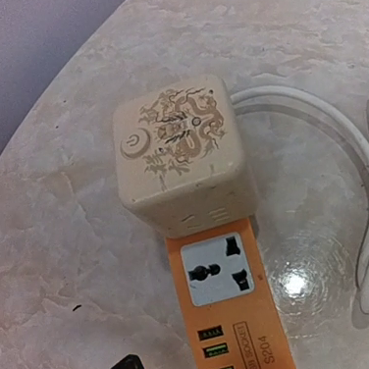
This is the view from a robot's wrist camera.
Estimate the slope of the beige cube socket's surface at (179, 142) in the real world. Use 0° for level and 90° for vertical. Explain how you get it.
Normal (right, down, forward): (-0.30, -0.37, -0.88)
Up: (-0.24, -0.41, -0.88)
Result: 4 deg

